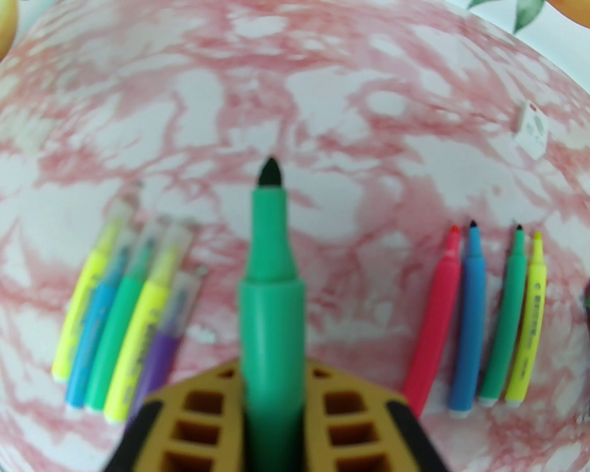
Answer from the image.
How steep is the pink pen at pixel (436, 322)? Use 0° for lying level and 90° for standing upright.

2°

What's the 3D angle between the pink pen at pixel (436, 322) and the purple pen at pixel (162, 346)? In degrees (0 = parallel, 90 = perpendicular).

3°

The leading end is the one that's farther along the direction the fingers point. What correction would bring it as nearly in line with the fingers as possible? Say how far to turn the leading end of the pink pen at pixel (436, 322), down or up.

turn it down by 44°

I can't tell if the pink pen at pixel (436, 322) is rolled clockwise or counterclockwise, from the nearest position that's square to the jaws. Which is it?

clockwise

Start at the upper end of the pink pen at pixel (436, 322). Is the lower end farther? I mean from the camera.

no

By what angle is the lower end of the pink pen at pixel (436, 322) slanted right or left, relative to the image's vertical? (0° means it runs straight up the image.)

left by 15°

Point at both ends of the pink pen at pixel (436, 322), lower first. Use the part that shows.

(406, 414) and (455, 225)

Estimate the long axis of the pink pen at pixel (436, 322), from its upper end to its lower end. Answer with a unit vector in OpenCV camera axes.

x=-0.31, y=0.91, z=-0.28

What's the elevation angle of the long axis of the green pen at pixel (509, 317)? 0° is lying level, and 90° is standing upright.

2°

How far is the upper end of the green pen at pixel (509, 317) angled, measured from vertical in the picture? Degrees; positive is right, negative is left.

10

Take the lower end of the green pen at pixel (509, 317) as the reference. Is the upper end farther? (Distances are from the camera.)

yes

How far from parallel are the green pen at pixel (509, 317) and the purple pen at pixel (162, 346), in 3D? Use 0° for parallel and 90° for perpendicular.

3°

